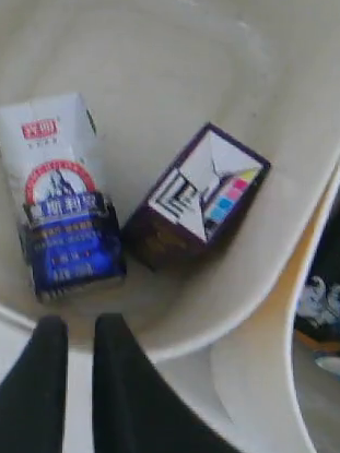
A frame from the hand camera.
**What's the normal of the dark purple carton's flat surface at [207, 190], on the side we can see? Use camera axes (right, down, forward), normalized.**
[0.15, -0.26, -0.95]

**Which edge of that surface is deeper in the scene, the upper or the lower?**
upper

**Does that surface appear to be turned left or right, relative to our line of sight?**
right

